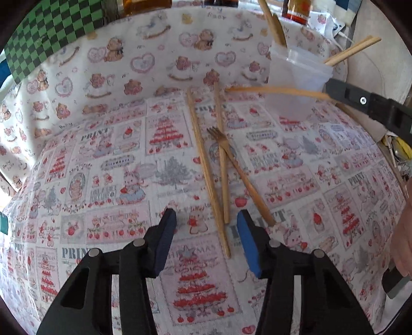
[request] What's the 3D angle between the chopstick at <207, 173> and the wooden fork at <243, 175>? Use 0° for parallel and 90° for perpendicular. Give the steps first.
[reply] Ends: upper <186, 88>; lower <228, 258>
Axis, lower to upper (right, down, forward): (-0.20, -0.81, 0.56)
Other ends: upper <211, 126>; lower <272, 226>
Other axis, lower to upper: (-0.41, -0.79, 0.45)
Result: 14°
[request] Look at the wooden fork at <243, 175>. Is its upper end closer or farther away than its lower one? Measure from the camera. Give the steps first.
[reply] Ends: upper <211, 126>; lower <272, 226>
Axis, lower to upper (right, down, forward): (-0.41, -0.79, 0.45)
Result: farther away
